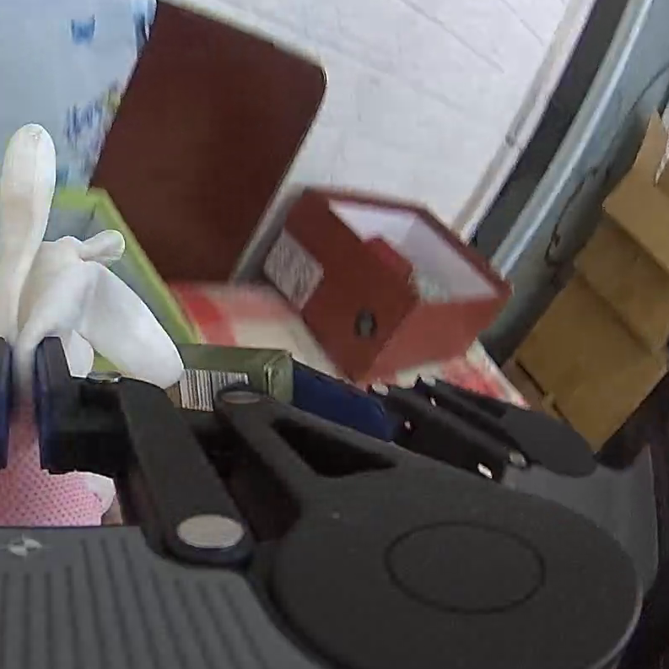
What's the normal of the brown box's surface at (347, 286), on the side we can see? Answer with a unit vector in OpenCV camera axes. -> (-0.57, 0.06, -0.82)
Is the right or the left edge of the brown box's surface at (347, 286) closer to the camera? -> the right edge
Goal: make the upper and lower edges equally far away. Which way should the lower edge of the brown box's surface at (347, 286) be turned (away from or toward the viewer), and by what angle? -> turn it toward the viewer by 1°
